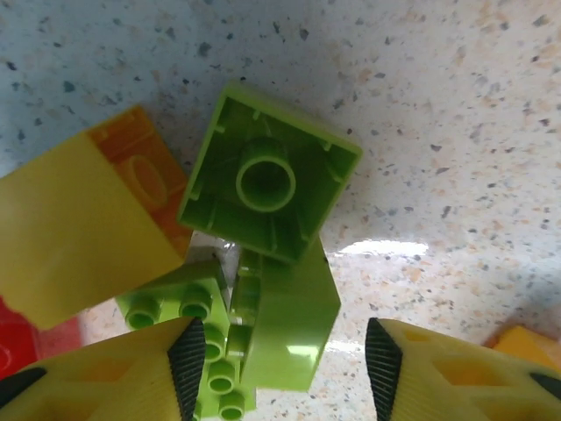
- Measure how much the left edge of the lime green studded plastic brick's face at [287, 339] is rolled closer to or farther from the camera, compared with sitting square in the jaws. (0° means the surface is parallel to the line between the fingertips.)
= closer to the camera by 5°
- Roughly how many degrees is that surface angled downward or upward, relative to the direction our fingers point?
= upward by 2°
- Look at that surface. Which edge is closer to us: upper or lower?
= the upper edge
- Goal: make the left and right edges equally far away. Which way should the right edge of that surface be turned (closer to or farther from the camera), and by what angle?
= turn it closer to the camera by 7°
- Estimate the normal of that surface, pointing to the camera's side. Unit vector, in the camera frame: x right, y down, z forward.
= [0.07, 0.43, -0.90]
